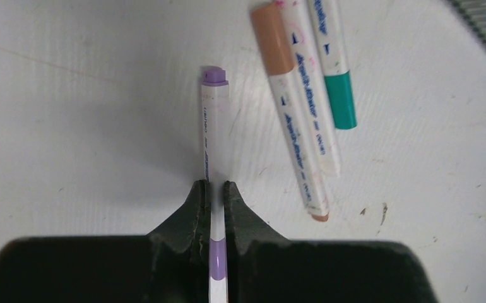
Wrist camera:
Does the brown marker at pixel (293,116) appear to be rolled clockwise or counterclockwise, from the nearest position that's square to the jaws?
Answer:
CCW.
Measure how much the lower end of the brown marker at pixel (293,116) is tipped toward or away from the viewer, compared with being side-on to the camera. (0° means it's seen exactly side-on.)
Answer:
23 degrees away.
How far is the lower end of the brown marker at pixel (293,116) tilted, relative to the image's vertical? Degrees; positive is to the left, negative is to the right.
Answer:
-15
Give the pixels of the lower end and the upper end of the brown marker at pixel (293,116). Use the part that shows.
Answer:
(320,222) and (264,5)
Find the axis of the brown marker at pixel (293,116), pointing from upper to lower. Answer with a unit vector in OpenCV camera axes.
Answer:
x=0.31, y=0.86, z=0.40
